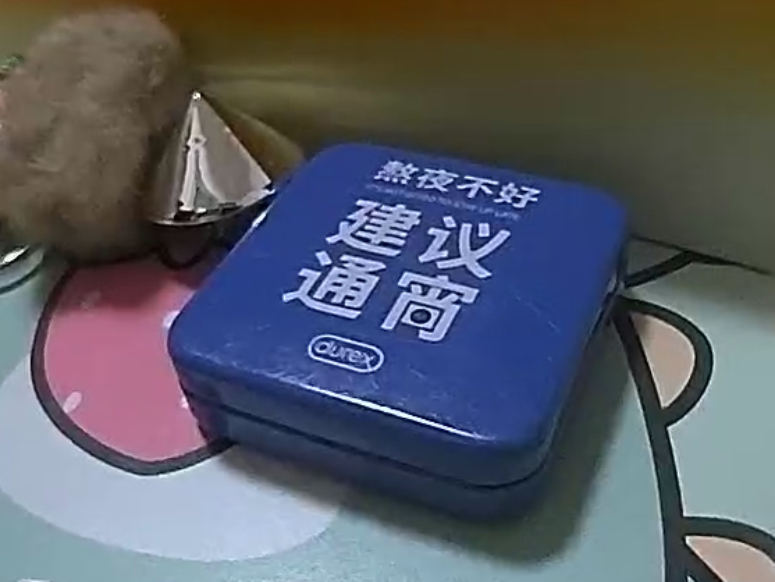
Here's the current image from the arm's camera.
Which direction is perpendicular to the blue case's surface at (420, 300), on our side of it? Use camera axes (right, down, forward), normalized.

x=-0.10, y=-0.72, z=-0.69

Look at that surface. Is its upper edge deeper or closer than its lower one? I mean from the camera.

Deeper

